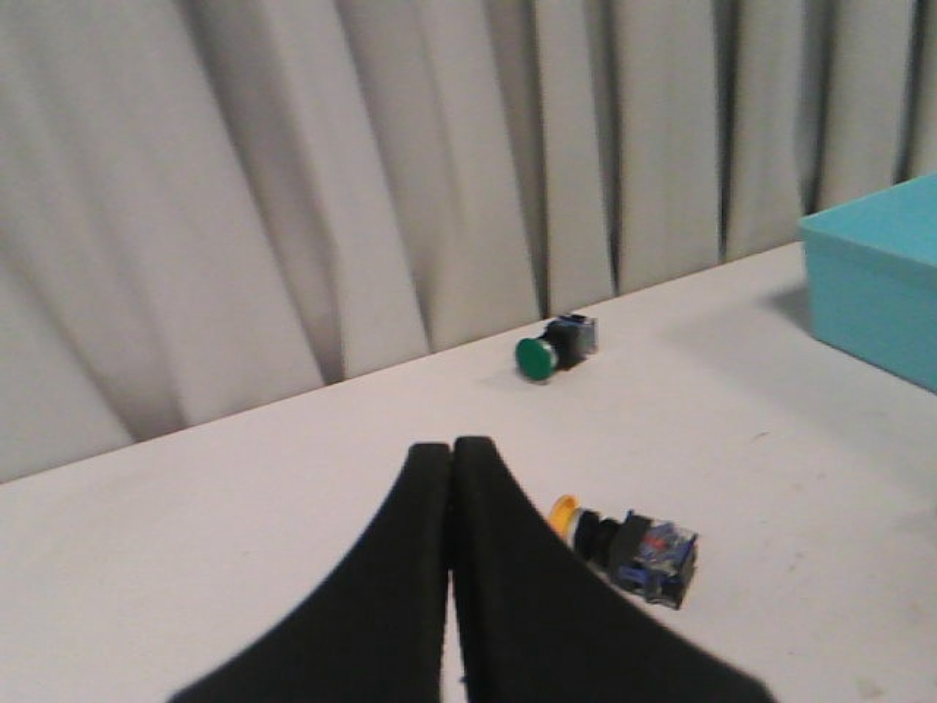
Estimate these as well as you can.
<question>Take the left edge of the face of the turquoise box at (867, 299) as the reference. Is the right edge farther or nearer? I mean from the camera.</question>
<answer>nearer</answer>
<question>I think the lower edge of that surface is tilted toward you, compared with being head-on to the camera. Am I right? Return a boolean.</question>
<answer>false</answer>
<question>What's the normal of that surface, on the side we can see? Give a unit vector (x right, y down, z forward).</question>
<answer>[-0.87, 0.42, -0.25]</answer>
